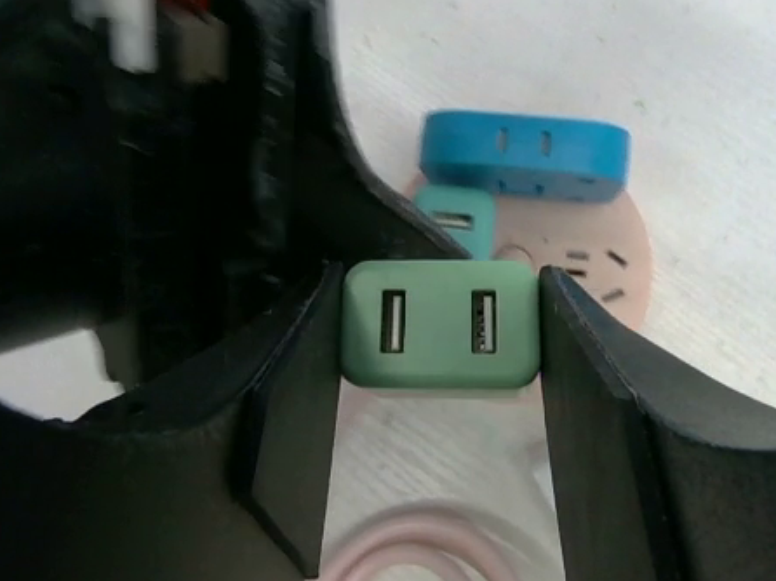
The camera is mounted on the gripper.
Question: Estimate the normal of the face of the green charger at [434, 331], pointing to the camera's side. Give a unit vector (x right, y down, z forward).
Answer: [-0.09, 0.02, -1.00]

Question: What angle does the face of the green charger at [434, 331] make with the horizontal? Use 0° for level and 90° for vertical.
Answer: 5 degrees

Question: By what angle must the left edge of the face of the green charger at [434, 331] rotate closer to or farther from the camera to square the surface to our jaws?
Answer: 0 degrees

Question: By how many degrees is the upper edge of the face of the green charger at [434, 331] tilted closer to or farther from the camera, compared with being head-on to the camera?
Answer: 5 degrees closer

